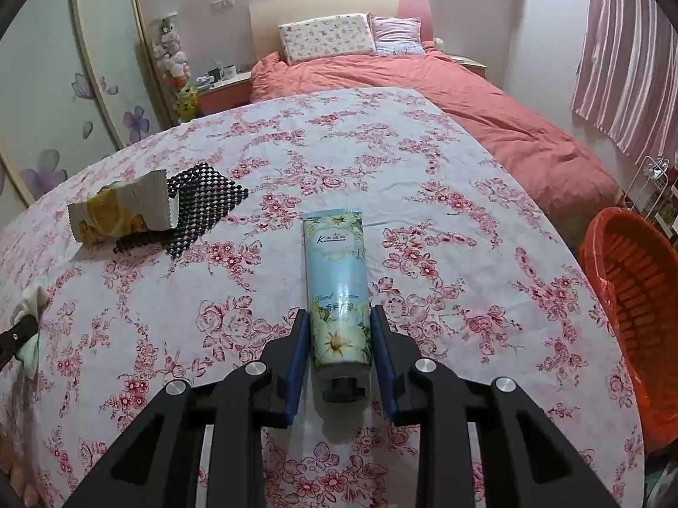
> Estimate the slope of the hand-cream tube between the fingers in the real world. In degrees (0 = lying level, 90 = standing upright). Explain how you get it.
Ends: upper (330, 209); lower (345, 379)
Axis, lower to upper (right, down, forward): x=-0.08, y=-0.81, z=0.58
Up: x=-0.05, y=-0.62, z=-0.79
Result: 3 deg
